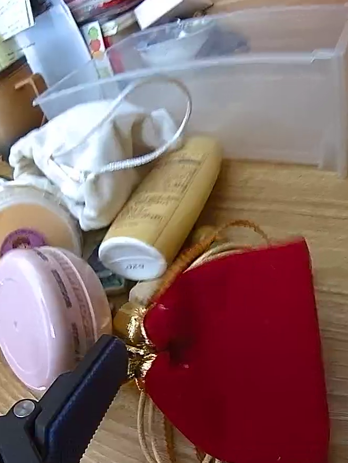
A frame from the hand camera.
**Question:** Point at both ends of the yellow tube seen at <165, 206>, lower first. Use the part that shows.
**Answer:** <120, 277> and <215, 137>

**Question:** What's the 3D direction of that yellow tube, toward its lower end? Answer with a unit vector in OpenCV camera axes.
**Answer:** (-0.40, 0.68, -0.62)

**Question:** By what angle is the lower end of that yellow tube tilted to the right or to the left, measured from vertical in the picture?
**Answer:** 34 deg left

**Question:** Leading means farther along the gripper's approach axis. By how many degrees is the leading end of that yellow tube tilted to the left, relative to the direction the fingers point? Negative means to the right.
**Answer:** -15

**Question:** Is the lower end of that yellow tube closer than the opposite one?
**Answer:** Yes

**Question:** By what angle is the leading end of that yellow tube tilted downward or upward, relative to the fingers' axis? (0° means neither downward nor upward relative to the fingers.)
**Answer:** 32 deg up

